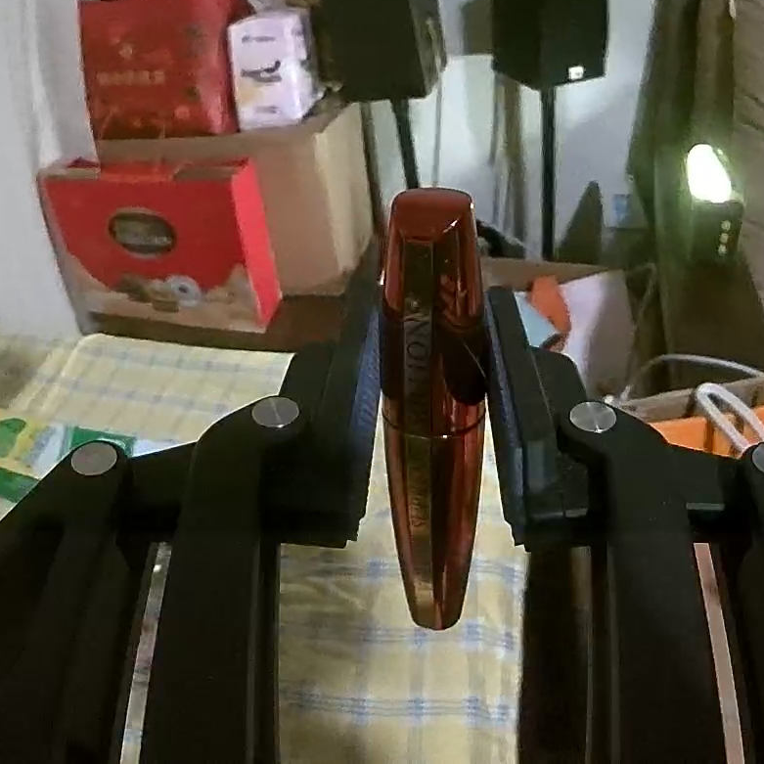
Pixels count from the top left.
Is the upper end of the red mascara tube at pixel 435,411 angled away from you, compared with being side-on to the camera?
No
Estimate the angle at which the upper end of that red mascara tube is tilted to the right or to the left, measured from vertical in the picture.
0 degrees
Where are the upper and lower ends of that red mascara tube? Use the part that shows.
434,189 and 435,628
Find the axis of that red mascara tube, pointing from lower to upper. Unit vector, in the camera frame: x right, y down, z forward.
(-0.03, -0.89, -0.46)
